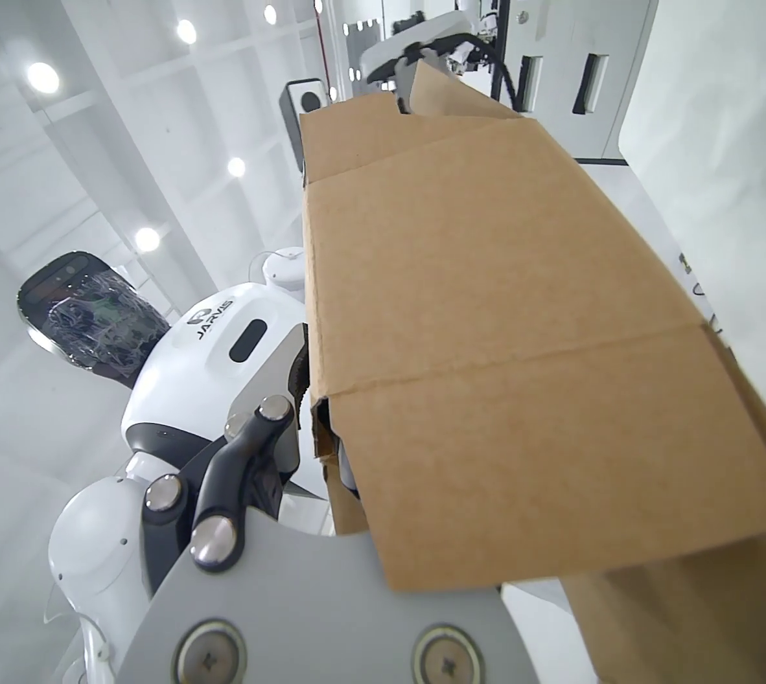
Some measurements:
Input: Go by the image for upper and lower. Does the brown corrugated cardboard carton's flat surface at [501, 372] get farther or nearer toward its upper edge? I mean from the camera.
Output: farther
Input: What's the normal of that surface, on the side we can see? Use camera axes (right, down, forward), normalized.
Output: x=-0.13, y=-0.41, z=-0.90
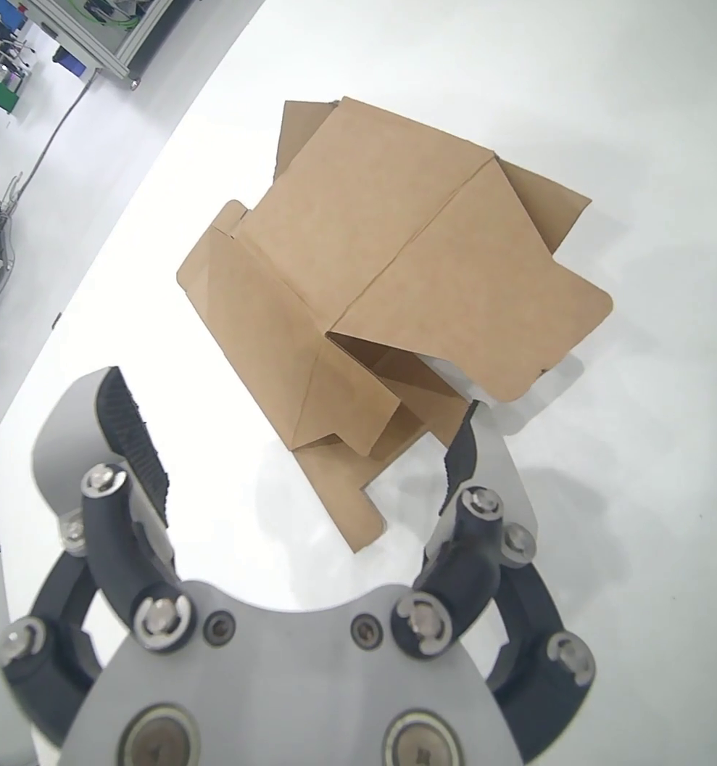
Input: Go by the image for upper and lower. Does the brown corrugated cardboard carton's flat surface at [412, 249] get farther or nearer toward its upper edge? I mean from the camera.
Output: farther
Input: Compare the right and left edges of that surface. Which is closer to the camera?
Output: right
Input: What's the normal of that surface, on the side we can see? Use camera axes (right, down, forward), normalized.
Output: x=-0.37, y=-0.21, z=-0.90
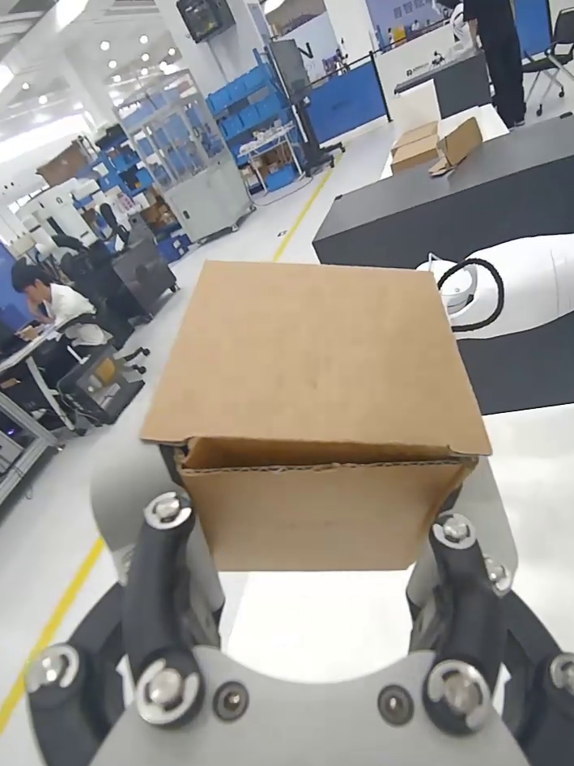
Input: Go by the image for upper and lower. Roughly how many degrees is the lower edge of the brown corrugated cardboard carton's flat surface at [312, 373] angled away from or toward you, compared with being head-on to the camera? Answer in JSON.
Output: {"direction": "toward", "degrees": 45}
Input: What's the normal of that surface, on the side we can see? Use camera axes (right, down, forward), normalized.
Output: x=-0.02, y=-0.69, z=-0.73
